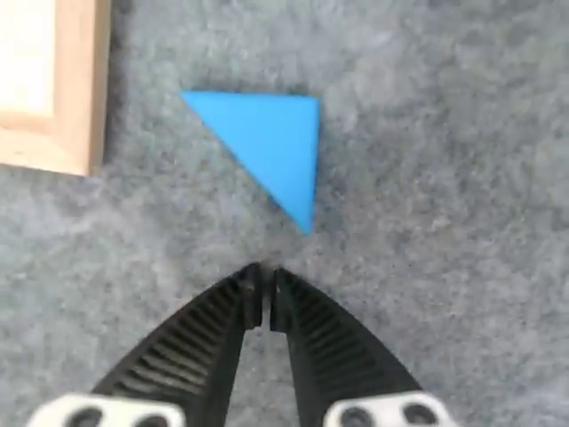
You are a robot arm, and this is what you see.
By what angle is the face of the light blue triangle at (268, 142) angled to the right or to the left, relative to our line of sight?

4 deg to the left

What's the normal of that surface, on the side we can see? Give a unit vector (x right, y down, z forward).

(-0.02, 0.19, -0.98)

